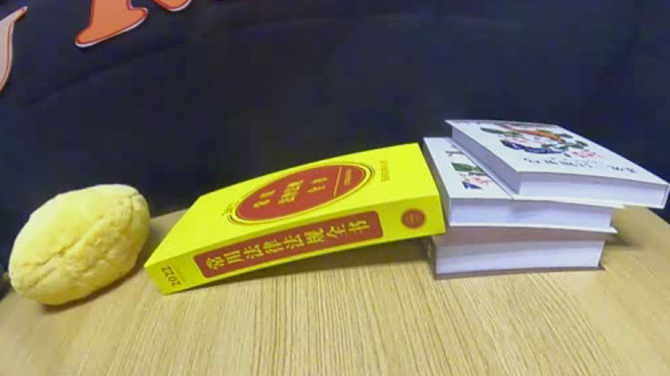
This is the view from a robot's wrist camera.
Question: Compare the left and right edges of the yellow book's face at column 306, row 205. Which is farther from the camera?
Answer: Left.

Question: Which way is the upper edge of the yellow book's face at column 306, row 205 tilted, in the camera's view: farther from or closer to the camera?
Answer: Farther.

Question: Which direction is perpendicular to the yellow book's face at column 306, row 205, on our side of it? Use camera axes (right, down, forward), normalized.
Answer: (-0.28, -0.90, -0.34)

